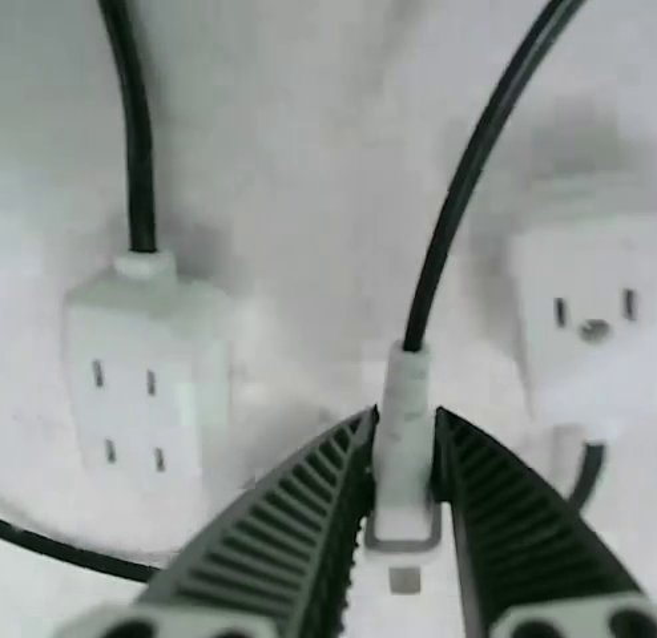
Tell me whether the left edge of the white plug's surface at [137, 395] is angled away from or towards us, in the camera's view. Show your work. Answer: Normal (right, down, forward): x=-0.29, y=0.42, z=-0.86
Result: away from us
